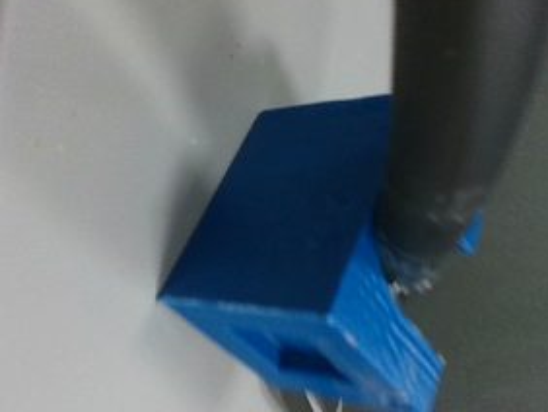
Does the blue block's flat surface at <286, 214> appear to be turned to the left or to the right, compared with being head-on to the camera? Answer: left
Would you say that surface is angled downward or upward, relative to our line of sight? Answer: up
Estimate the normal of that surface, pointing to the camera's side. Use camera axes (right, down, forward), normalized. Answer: x=-0.53, y=-0.58, z=-0.61
